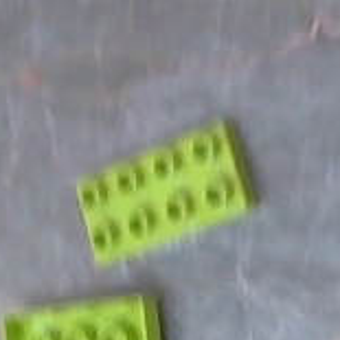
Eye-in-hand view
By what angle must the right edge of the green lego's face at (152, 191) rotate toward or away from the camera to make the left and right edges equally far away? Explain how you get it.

Normal (right, down, forward): (-0.50, -0.08, -0.86)
Result: turn it 31 deg away from the camera

